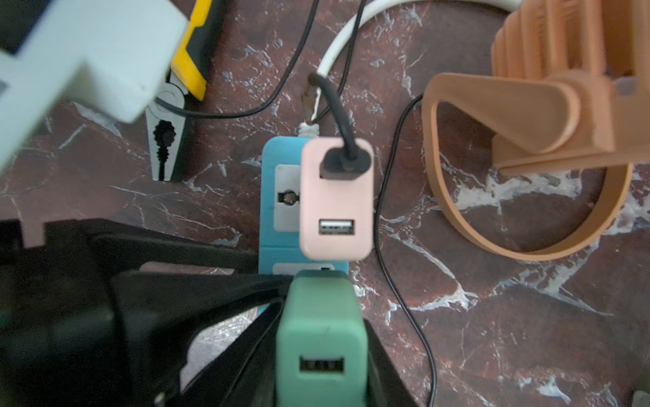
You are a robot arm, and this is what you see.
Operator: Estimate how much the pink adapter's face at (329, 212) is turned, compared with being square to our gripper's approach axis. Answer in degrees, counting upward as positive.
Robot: 26
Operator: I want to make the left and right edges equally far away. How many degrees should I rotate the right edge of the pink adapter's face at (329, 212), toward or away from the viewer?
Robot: turn it toward the viewer by 6°
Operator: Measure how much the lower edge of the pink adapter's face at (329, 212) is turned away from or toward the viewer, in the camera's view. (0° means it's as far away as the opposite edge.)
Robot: away by 3°
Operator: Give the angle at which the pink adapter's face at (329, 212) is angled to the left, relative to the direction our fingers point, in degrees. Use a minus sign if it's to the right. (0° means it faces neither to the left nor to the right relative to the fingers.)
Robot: -4
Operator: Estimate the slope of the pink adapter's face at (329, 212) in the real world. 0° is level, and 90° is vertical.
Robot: 1°
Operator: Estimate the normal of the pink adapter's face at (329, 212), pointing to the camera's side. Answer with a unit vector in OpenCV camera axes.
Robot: (0.08, 0.01, -1.00)
